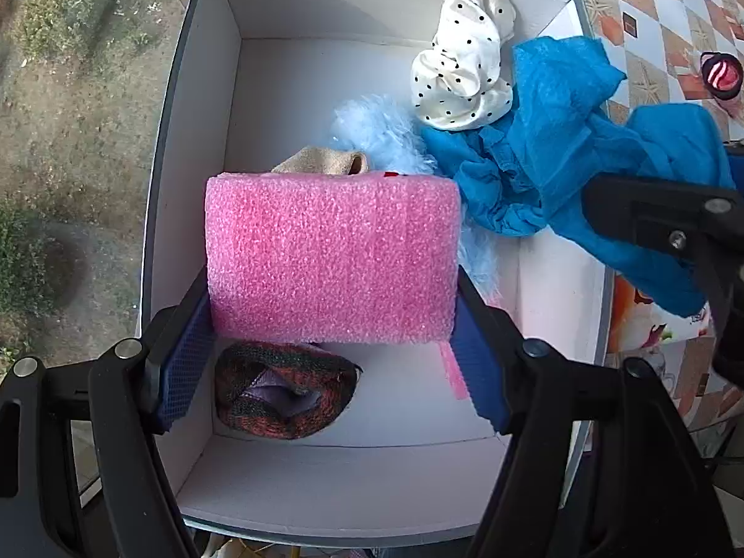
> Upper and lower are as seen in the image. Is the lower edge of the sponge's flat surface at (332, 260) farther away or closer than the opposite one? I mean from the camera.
Farther away
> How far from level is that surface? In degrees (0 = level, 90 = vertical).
11°
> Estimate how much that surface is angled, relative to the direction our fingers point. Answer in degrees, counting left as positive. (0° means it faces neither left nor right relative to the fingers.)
1
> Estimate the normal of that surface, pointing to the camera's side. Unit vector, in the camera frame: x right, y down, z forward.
[0.10, 0.29, -0.95]
